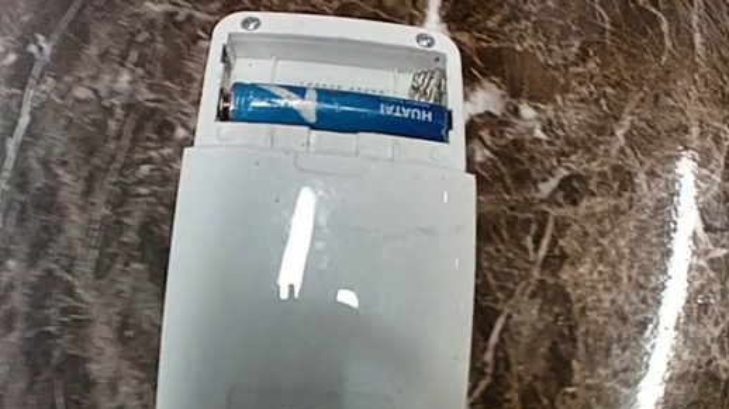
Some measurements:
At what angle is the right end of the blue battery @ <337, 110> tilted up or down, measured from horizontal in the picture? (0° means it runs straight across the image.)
Down by 6 degrees.

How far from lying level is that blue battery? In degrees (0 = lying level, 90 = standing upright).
26 degrees.

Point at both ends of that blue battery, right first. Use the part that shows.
<451, 127> and <222, 102>

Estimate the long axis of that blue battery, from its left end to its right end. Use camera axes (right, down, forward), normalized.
(0.99, 0.11, 0.10)

